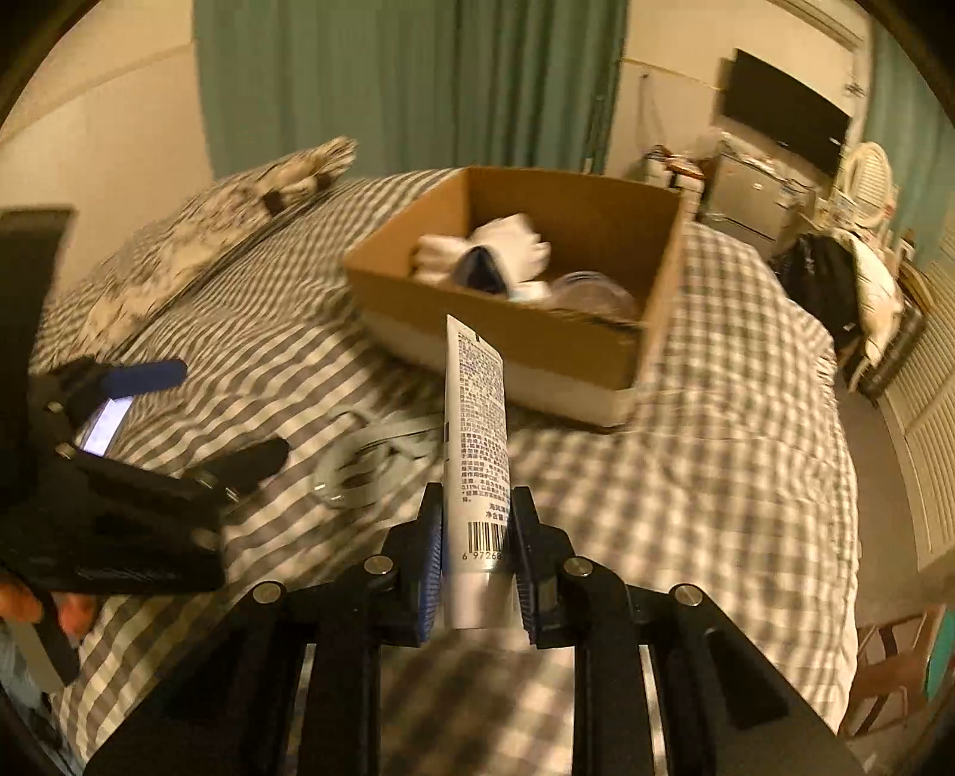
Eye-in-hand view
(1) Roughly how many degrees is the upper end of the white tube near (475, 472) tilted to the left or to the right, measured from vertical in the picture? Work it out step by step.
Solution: Ends: upper (472, 314); lower (479, 628)
Result: To the left by 1 degree
